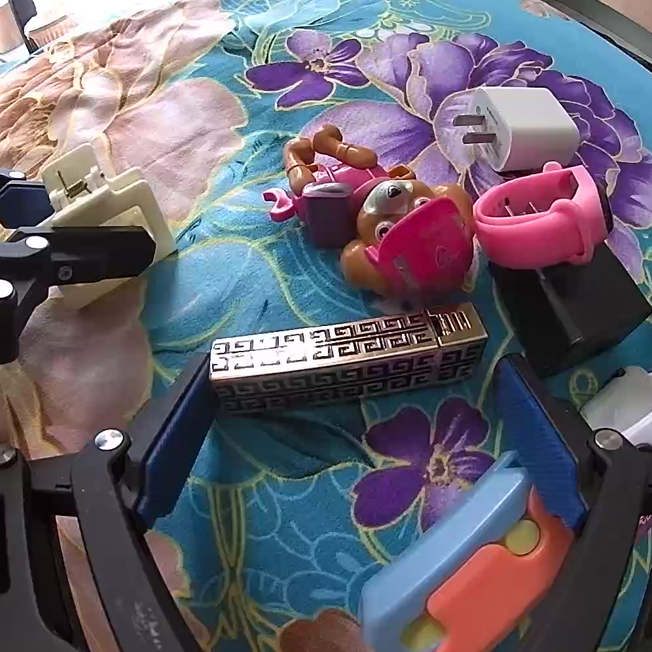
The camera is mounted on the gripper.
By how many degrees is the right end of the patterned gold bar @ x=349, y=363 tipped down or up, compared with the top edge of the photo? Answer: 10° up
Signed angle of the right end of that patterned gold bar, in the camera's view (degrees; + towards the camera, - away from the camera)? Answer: -4
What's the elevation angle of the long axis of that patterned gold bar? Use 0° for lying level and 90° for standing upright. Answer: 1°
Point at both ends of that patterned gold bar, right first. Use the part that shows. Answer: x=487, y=335 and x=211, y=382
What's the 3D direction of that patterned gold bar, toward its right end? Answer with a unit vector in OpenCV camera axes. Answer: x=0.99, y=-0.16, z=0.02
